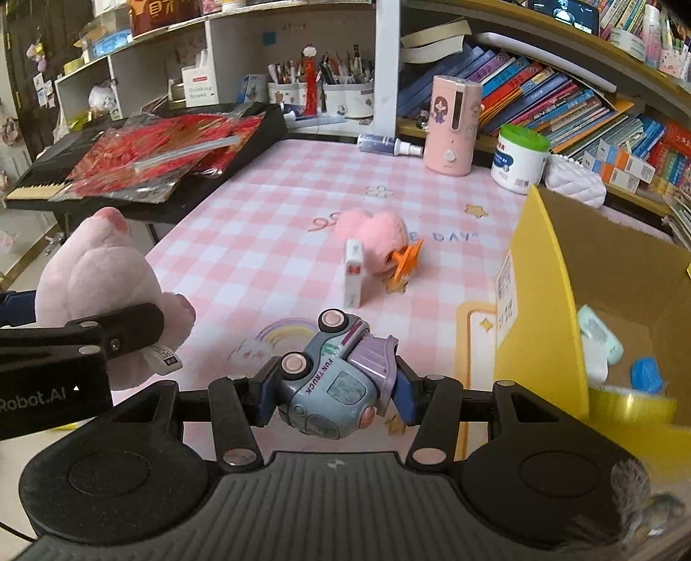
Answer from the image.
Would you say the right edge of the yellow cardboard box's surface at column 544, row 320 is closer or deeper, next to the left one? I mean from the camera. Closer.
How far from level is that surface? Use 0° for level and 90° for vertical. 90 degrees.
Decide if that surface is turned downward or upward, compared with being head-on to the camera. Up.
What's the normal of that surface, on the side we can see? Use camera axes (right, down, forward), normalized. x=-0.95, y=-0.24, z=0.22
